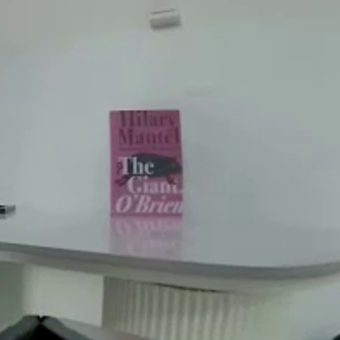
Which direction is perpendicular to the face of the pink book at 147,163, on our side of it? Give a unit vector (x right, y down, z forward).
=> x=0.22, y=-0.10, z=-0.97
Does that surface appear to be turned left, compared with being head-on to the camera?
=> No
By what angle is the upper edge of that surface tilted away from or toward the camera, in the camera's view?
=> 8 degrees away from the camera
